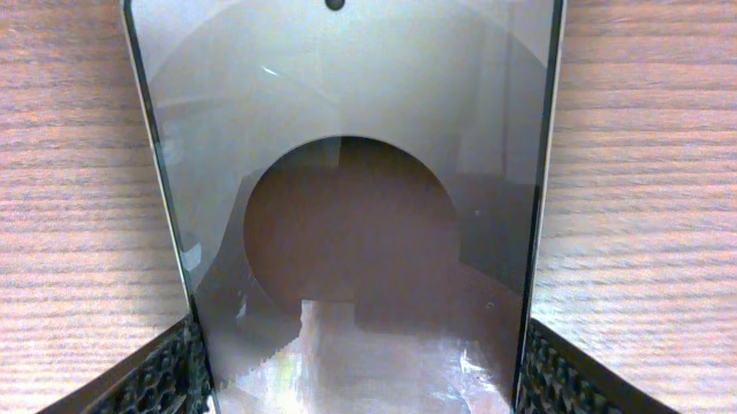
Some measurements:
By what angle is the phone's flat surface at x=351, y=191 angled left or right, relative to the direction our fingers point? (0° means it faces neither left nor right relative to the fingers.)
0°
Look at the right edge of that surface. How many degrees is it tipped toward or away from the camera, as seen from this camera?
3° toward
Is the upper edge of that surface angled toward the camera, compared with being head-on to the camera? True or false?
true
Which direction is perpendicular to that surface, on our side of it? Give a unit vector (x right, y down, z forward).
[0.00, 0.27, -0.96]
